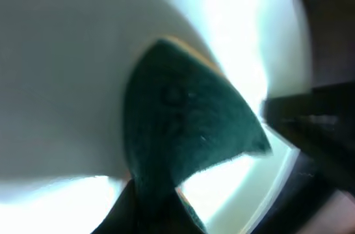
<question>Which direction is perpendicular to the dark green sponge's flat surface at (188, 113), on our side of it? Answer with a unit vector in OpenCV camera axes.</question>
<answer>x=0.55, y=0.14, z=-0.82</answer>
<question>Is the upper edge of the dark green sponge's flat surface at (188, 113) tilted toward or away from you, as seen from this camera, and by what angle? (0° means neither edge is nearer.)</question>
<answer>toward me by 9°</answer>
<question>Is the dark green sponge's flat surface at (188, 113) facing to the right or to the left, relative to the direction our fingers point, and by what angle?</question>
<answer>to the right by 27°</answer>
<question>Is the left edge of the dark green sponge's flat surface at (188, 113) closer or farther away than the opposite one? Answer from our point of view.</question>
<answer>closer</answer>
